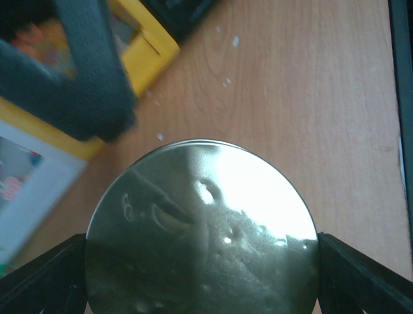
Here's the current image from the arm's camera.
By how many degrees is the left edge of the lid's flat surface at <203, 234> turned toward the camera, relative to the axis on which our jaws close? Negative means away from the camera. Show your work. Normal (right, down, forward): x=-0.03, y=-0.12, z=-0.99
Line between the fingertips: x=1.00, y=0.00, z=0.01
Result: -3
